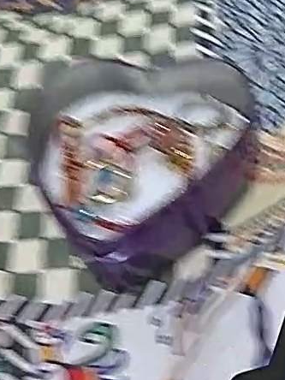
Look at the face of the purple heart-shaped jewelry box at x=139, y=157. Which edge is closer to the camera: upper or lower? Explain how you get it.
Normal (right, down, forward): x=-0.20, y=-0.60, z=-0.78
Result: lower

